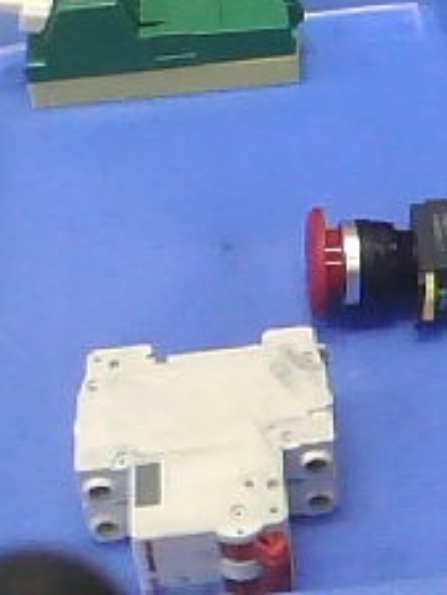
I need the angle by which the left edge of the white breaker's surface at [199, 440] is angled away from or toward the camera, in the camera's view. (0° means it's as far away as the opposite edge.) Away by 7°
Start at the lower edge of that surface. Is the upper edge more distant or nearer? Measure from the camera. More distant
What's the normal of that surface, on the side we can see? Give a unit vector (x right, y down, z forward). x=-0.08, y=-0.65, z=-0.76
